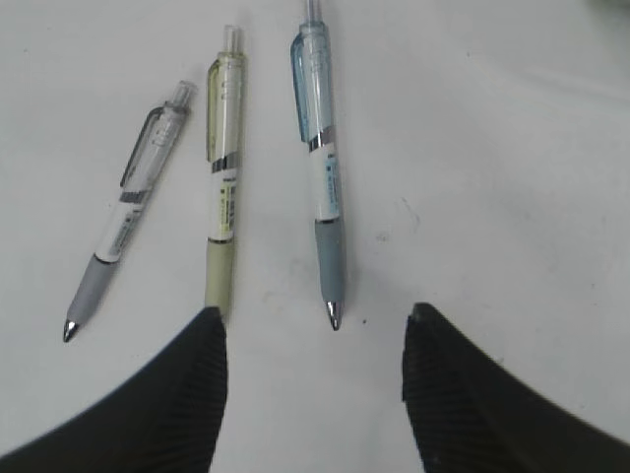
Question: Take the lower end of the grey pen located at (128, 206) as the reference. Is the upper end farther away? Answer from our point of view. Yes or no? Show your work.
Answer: Ends: upper (183, 79); lower (68, 342)
Axis, lower to upper (right, down, forward): x=0.47, y=-0.83, z=-0.30
Result: no

